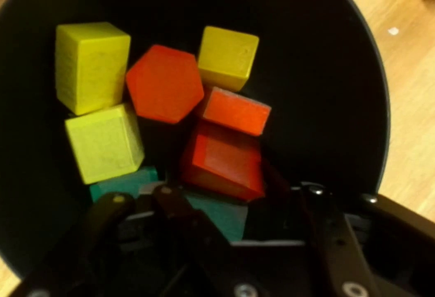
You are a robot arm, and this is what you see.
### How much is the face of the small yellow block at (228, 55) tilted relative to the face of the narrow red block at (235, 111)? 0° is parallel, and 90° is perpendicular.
5 degrees

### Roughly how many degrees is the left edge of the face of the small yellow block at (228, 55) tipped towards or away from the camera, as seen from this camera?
towards the camera by 7 degrees

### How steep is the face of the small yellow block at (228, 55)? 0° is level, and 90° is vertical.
10 degrees

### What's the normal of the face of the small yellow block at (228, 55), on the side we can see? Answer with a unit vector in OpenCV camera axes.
(0.09, 0.21, -0.97)

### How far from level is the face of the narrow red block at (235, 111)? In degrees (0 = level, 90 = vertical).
6 degrees

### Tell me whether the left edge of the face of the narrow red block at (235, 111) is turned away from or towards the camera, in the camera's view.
towards the camera

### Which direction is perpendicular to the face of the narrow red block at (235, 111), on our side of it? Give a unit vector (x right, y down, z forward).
(0.17, 0.18, -0.97)

